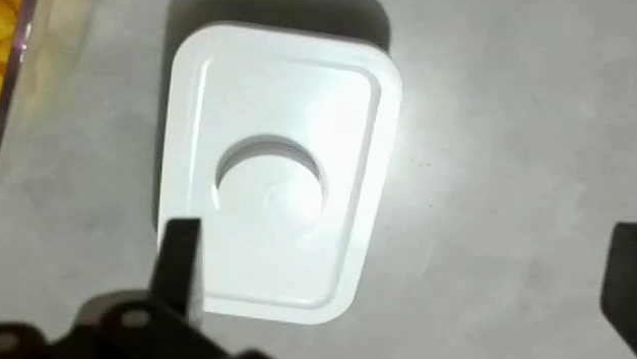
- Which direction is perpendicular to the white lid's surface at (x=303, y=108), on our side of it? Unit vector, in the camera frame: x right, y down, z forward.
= (0.02, 0.48, -0.88)
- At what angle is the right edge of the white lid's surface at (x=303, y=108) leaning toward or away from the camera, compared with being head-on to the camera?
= 0 deg
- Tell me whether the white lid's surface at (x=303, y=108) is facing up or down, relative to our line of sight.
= down
